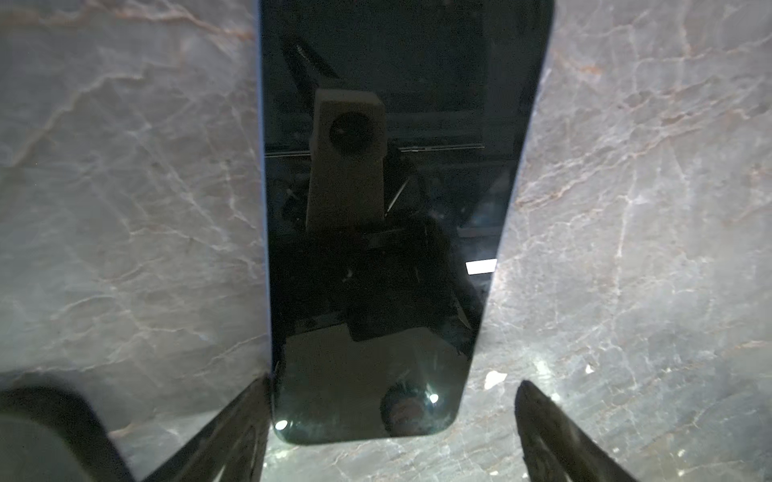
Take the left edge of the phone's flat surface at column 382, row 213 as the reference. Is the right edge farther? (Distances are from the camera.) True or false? true
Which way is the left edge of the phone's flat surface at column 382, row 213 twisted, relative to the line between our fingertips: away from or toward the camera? toward
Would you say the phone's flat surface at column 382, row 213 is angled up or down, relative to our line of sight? down
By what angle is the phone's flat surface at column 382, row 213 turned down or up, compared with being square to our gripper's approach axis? 8 deg up
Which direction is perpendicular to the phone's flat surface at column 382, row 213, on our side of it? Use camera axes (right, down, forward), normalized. (0.16, 0.33, -0.93)
